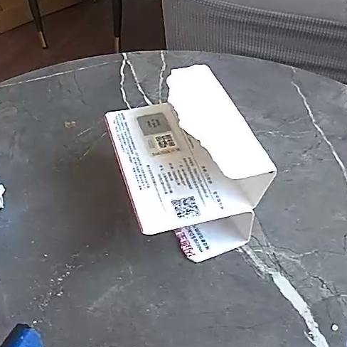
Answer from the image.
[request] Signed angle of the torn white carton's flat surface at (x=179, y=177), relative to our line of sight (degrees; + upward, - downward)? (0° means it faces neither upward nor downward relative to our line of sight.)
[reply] 39
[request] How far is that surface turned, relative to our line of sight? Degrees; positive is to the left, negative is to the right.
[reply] -5
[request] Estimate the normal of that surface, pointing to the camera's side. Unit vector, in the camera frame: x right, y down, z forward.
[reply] x=0.05, y=-0.63, z=-0.78
